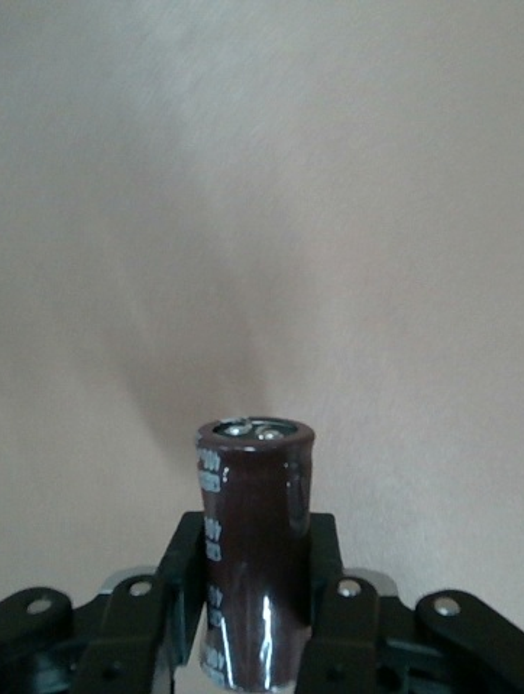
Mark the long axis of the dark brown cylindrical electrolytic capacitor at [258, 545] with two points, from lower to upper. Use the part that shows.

[261, 691] and [255, 418]

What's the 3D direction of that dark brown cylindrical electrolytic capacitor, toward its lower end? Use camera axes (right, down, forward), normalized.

x=0.02, y=0.99, z=0.11

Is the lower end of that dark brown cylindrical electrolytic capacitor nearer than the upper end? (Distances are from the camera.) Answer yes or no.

No

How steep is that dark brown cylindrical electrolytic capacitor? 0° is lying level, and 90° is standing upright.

2°

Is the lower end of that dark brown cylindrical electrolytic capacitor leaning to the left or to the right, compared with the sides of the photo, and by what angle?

Right by 1°

